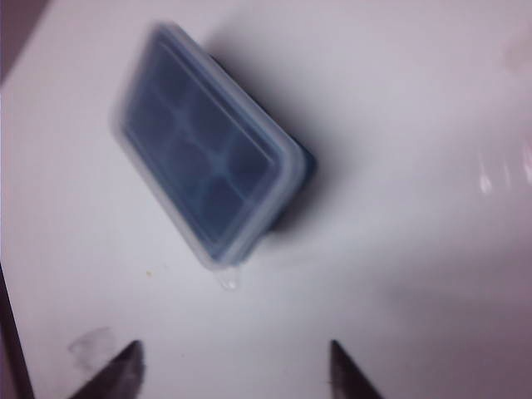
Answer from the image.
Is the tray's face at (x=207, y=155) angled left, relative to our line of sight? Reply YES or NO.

YES

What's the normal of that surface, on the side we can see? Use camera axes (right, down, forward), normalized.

(-0.67, 0.10, -0.74)

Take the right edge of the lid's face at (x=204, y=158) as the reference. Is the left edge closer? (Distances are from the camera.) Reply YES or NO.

NO

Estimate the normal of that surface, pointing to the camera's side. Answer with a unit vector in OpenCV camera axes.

(-0.67, 0.10, -0.74)

